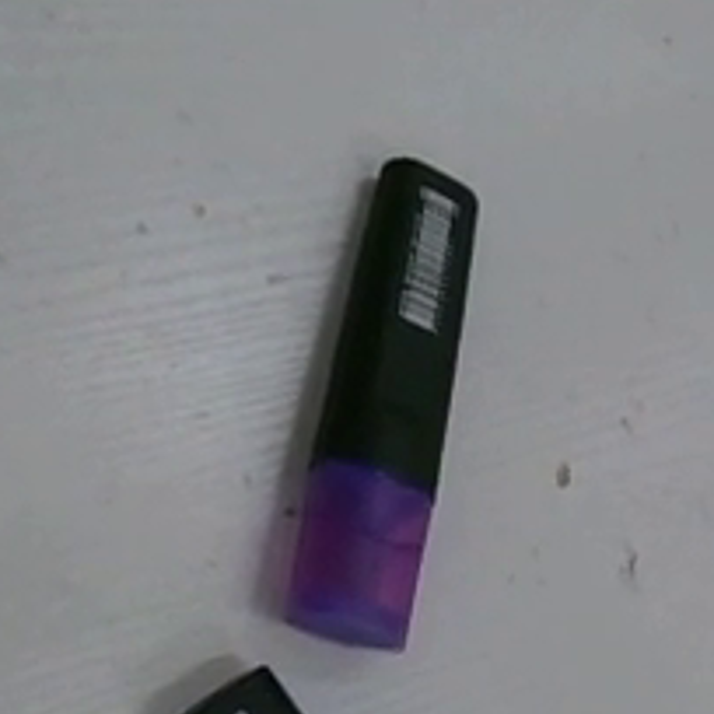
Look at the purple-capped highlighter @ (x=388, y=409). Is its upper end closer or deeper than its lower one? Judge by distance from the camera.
Deeper.

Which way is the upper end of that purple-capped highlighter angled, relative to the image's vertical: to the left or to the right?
Right.

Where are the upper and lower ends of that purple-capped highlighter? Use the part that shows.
(x=438, y=165) and (x=340, y=640)

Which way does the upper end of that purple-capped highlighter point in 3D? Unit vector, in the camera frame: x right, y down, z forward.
(0.20, -0.86, 0.47)

